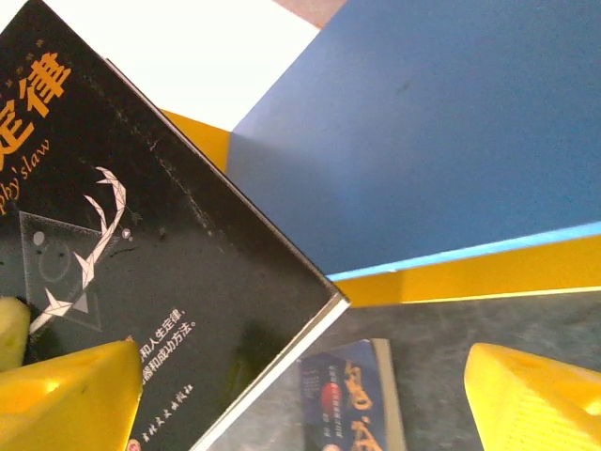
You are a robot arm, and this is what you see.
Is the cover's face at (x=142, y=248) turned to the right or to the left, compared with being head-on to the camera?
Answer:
left
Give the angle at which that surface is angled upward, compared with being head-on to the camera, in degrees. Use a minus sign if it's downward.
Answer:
5
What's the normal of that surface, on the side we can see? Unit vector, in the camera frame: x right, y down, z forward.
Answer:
x=-0.34, y=-0.12, z=-0.93
